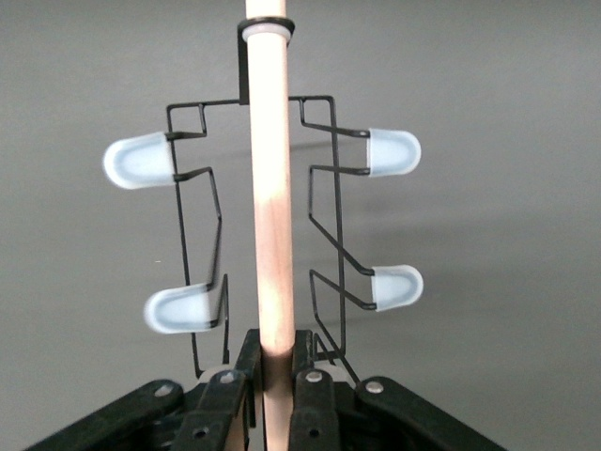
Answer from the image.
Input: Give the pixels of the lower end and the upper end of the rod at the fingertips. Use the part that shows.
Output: (280, 450) and (265, 32)
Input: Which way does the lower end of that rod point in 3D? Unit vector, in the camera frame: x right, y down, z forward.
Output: (0.02, 0.99, 0.13)
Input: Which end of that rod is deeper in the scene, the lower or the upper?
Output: the lower end
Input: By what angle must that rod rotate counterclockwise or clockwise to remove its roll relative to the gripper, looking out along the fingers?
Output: 0°
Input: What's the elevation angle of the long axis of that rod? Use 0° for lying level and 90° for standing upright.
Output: 4°
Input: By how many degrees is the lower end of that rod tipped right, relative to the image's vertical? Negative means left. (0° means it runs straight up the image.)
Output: 2
